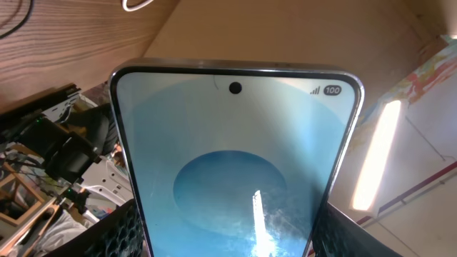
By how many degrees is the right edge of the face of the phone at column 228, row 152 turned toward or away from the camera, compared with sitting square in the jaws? toward by 1 degree
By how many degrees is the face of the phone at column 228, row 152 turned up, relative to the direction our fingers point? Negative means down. -1
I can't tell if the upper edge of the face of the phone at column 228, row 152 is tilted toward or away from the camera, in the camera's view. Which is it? toward
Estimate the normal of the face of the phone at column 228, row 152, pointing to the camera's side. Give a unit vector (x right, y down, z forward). [-0.02, 0.45, -0.89]
